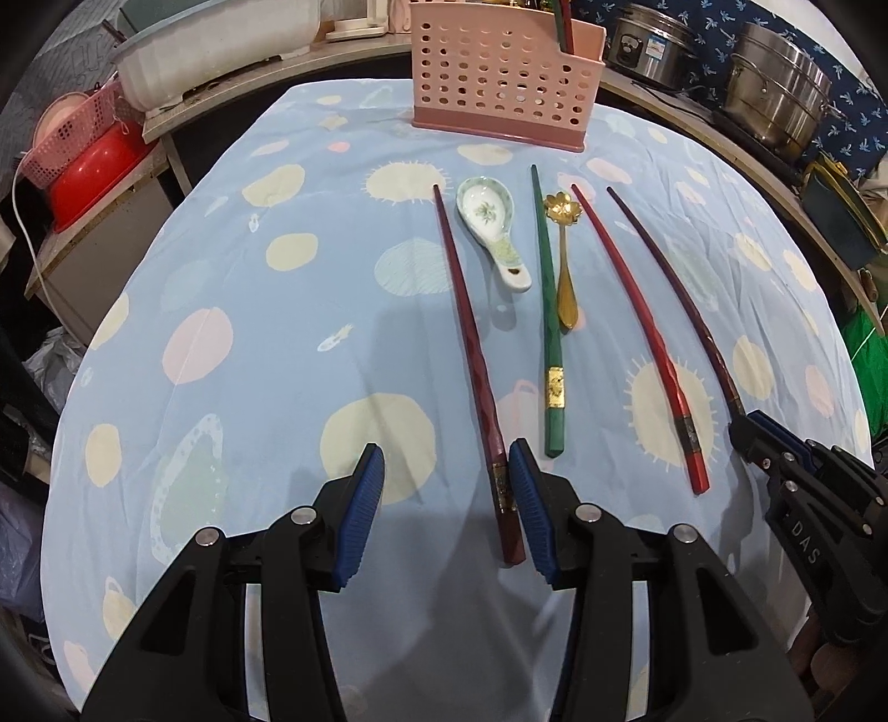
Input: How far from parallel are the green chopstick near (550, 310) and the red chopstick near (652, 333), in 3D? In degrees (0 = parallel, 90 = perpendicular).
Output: 12 degrees.
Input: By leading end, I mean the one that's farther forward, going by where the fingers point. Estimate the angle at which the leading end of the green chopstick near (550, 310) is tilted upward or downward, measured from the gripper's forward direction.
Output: 43 degrees up.
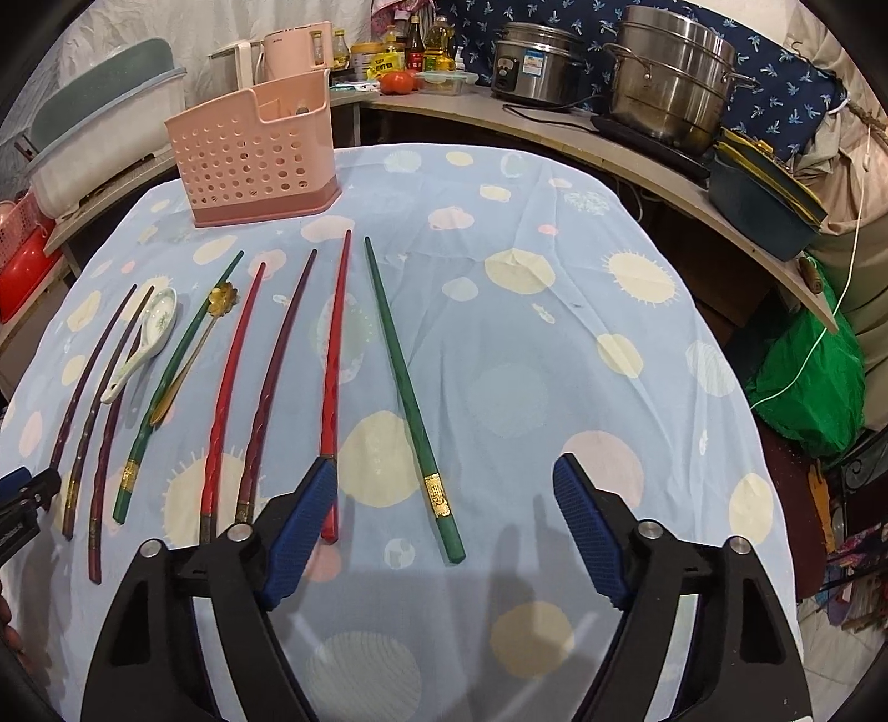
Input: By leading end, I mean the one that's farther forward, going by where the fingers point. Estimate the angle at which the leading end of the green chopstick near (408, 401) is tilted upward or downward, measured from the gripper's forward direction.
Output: 39 degrees up.
